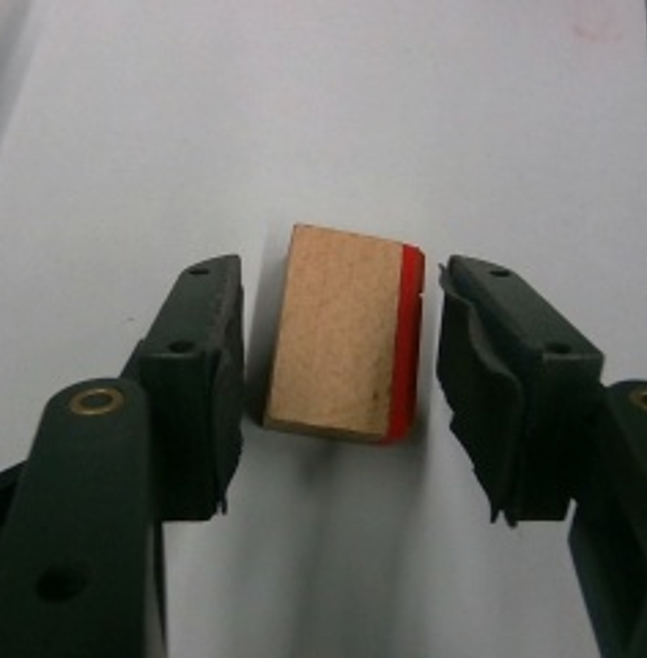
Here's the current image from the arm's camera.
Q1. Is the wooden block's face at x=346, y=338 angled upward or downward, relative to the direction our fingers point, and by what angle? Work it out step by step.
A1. Normal (right, down, forward): [0.14, -0.28, -0.95]
Fingers: [-0.03, -0.30, 0.95]
Result: upward by 34 degrees

